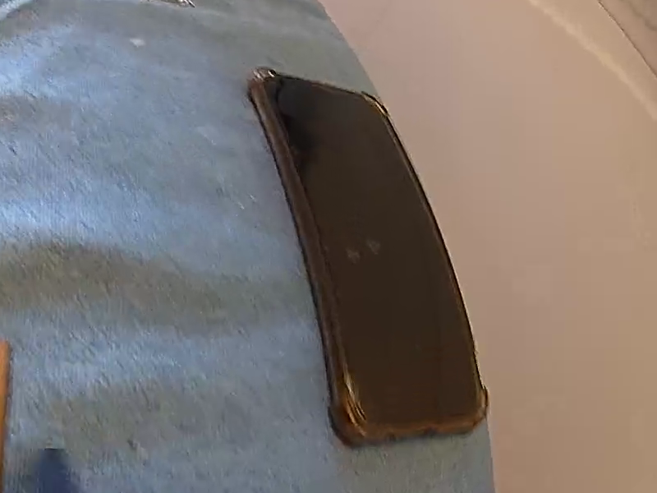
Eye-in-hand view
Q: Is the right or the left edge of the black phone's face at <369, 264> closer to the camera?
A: Left
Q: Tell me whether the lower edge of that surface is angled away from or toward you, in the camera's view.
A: Toward
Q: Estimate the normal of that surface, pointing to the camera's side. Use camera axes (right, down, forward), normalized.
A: [0.50, -0.52, -0.70]
